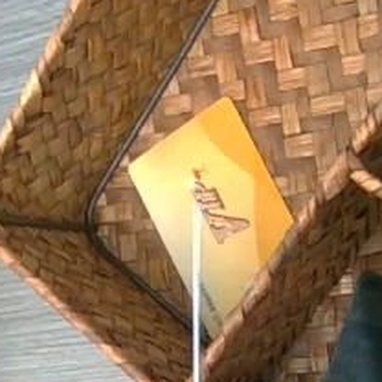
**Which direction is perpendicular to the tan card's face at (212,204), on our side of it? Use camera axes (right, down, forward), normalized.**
x=-0.43, y=-0.13, z=-0.90

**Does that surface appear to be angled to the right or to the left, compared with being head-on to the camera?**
Left.

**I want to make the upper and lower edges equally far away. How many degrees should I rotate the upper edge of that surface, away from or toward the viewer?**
Turn it toward the viewer by 7°.

